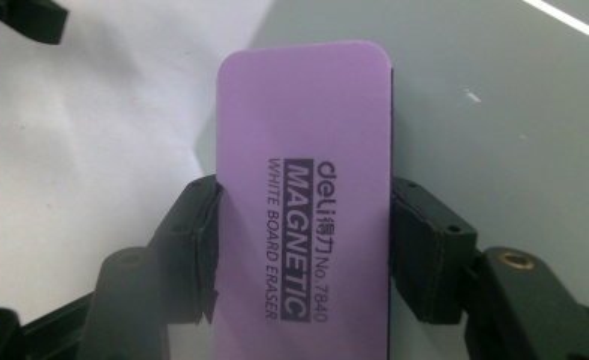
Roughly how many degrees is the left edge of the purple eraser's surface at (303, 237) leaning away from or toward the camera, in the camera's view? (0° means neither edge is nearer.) 6 deg away from the camera.
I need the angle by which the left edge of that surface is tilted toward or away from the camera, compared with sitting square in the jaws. 12 deg away from the camera.
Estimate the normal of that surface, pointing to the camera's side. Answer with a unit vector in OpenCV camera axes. x=-0.14, y=-0.03, z=-0.99
